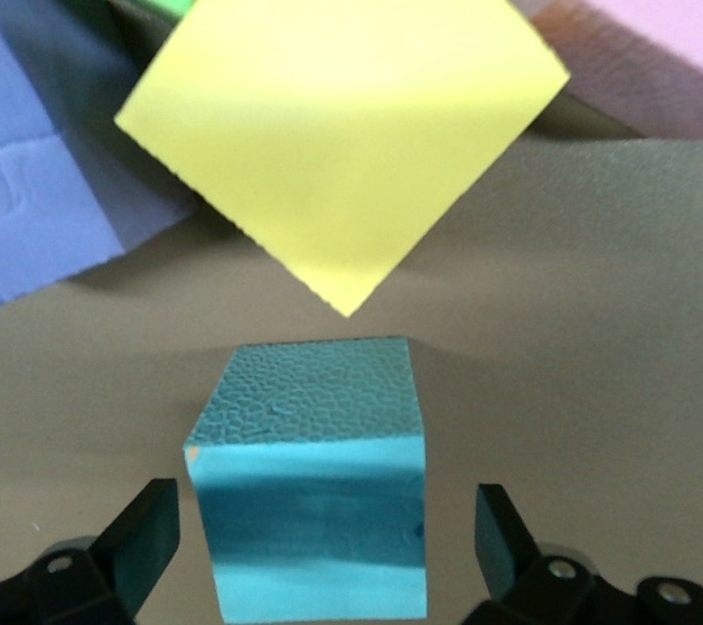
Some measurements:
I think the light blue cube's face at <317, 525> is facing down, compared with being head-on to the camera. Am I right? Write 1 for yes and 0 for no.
1
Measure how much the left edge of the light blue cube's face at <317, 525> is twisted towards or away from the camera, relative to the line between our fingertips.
0 deg
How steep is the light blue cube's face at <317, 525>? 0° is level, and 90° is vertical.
1 deg
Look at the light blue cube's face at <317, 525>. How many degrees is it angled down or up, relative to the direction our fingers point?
15 deg down
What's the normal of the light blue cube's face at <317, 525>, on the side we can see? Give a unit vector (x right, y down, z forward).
[-0.01, 0.34, -0.94]
